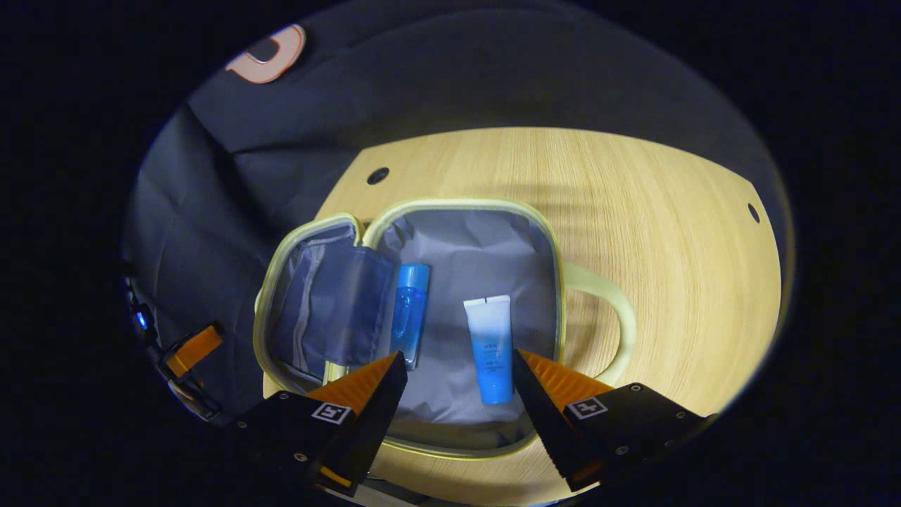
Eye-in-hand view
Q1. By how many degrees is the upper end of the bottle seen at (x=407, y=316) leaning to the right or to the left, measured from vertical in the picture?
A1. 4 degrees right

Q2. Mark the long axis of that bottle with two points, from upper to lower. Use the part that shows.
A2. (x=412, y=263) and (x=404, y=368)

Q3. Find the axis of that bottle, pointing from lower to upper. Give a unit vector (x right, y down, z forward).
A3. x=0.03, y=-0.92, z=0.40

